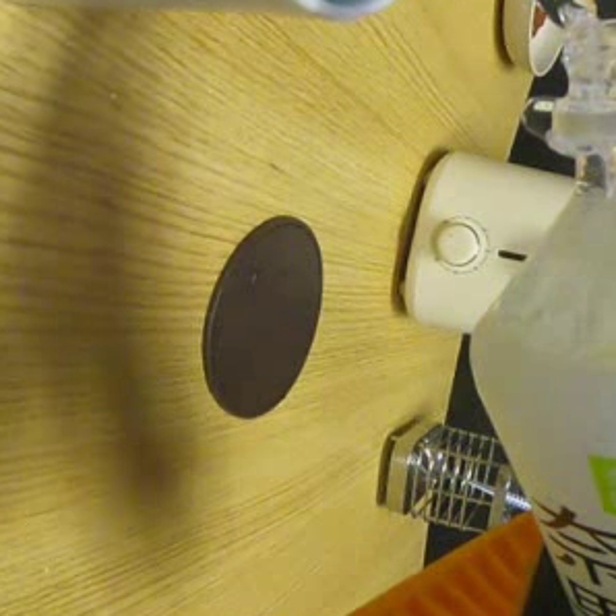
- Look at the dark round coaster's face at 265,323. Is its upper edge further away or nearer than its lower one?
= Nearer
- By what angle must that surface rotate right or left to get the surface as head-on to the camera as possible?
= Turn it left by 60°
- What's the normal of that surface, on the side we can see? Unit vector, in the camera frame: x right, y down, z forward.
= x=0.87, y=0.25, z=-0.43
